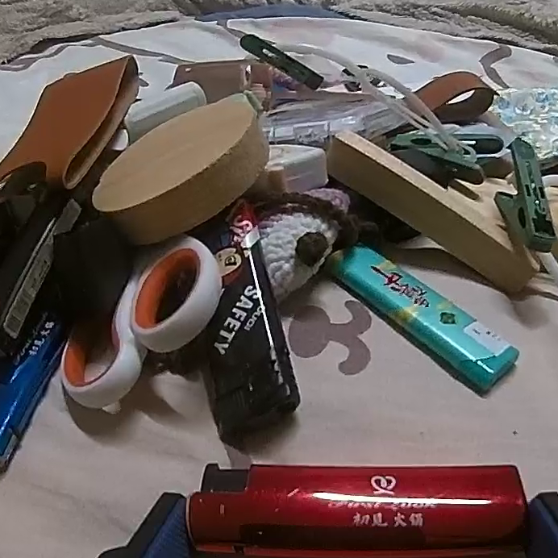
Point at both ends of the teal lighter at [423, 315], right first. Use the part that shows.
[503, 382] and [341, 250]
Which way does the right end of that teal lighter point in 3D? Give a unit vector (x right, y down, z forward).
(0.56, 0.52, -0.65)
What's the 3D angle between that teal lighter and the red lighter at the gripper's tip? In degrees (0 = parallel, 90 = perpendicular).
52°
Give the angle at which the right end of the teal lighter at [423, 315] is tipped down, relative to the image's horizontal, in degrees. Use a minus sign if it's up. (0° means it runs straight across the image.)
39
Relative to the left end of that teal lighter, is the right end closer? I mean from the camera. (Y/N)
Y
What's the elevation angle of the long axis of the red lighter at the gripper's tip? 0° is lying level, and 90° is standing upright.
3°
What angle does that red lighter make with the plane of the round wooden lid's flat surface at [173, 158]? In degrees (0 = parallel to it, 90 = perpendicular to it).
17°
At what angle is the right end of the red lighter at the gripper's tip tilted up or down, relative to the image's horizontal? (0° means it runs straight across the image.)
up by 1°
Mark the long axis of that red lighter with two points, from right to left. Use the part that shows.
[526, 506] and [186, 512]
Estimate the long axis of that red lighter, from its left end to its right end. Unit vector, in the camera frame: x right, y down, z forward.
(1.00, 0.00, -0.09)
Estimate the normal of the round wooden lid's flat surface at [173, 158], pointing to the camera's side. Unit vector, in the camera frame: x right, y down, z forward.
(-0.35, -0.67, -0.65)
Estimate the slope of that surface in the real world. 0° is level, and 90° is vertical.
22°
